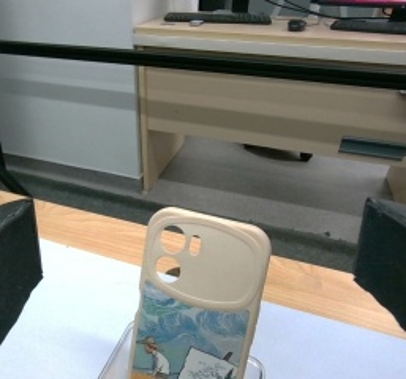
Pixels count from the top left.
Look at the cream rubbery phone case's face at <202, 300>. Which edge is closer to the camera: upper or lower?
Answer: Upper.
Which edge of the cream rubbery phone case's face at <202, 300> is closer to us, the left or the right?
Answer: Right.
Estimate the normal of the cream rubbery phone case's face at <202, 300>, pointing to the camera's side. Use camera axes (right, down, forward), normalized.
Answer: (-0.24, 0.11, -0.97)
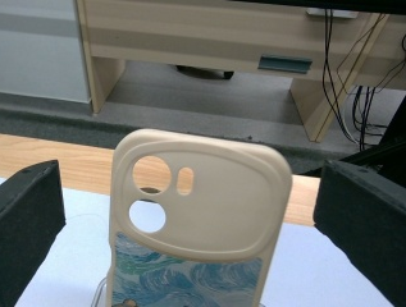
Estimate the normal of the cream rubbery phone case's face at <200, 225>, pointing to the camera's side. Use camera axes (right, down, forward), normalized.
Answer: (-0.02, 0.27, -0.96)
